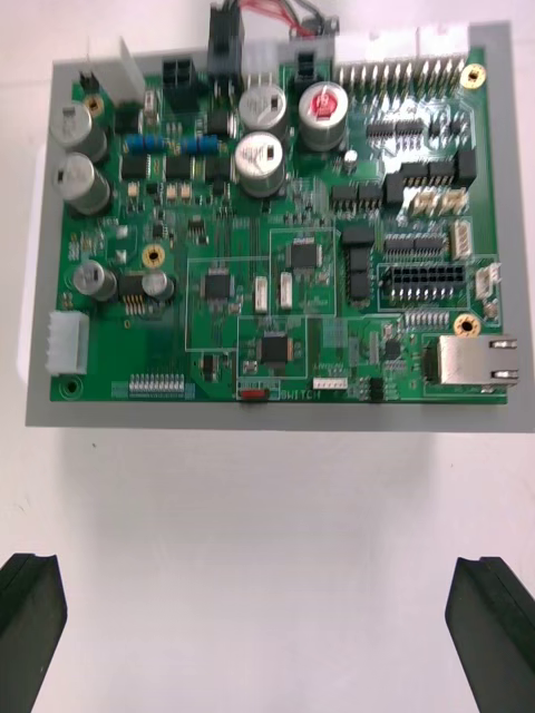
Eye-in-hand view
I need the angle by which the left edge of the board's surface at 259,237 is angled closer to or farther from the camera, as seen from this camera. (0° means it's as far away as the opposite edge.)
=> 8 degrees farther from the camera.
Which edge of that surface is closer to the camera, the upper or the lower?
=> The lower edge.
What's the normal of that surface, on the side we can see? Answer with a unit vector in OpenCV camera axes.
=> x=-0.11, y=-0.12, z=-0.99
